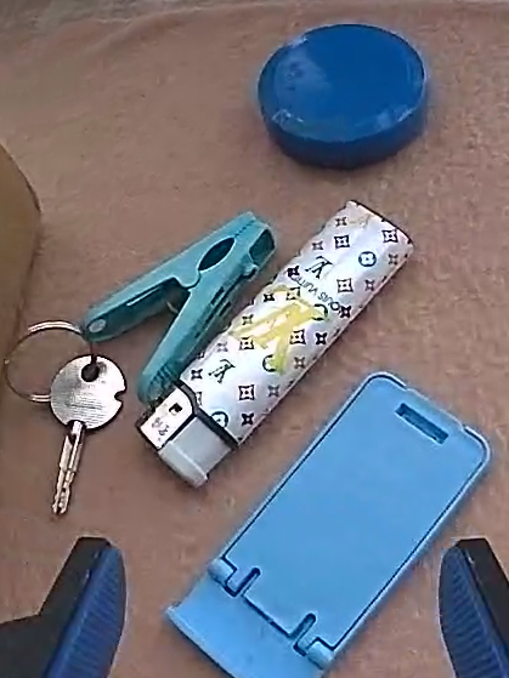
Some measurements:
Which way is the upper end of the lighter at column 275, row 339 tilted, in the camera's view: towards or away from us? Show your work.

Ends: upper column 385, row 215; lower column 165, row 464
Axis, lower to upper (right, down, forward): x=0.66, y=-0.74, z=0.17
Result: Away.

